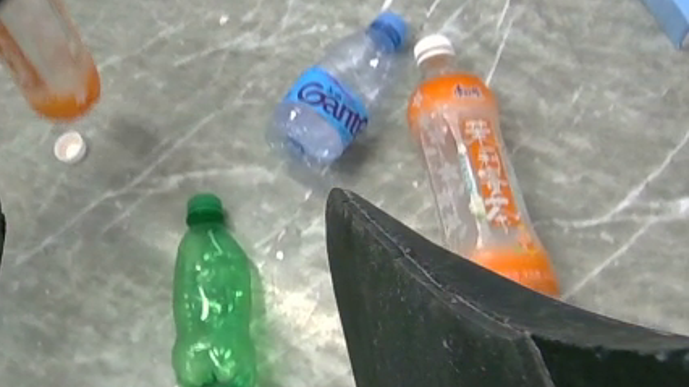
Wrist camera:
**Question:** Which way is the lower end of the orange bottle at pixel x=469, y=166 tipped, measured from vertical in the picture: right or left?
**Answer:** Right

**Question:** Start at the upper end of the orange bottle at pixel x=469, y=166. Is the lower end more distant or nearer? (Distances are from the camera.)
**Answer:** Nearer

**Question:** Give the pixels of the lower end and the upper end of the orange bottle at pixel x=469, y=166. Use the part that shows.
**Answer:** x=517, y=303 and x=424, y=38

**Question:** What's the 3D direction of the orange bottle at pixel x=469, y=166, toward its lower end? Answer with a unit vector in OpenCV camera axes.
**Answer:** [0.18, 0.88, -0.43]

